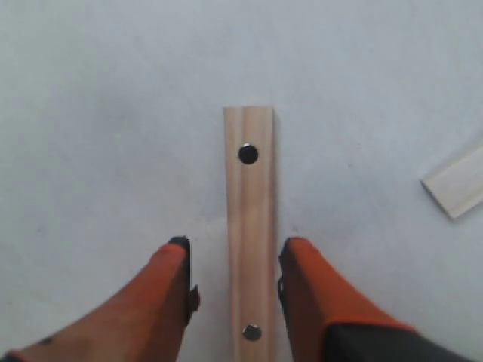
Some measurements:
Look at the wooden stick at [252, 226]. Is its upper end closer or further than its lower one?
closer
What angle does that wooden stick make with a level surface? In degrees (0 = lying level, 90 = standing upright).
2°
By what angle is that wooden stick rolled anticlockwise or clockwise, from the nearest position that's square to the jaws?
anticlockwise by 3°
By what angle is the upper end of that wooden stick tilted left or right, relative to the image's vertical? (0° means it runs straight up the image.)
left by 2°
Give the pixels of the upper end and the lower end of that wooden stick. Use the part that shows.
[248, 107] and [255, 361]
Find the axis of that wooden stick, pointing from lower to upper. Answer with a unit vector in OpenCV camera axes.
x=-0.03, y=-0.98, z=-0.21
